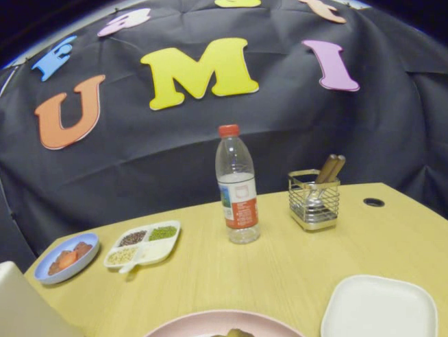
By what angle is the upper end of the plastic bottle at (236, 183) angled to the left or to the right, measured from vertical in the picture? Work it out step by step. Ends: upper (229, 124); lower (244, 243)
Result: left by 7 deg
